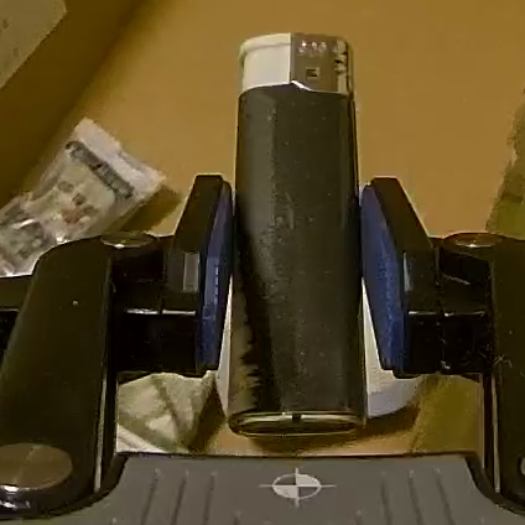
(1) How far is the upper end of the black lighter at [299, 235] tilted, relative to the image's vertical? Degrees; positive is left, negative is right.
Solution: 1
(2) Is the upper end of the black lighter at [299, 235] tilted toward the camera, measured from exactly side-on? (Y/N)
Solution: N
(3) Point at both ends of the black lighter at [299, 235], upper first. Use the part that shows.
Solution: [297, 33] and [301, 436]
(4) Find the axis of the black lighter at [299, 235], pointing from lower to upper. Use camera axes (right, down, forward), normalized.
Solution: [0.01, -0.87, 0.48]
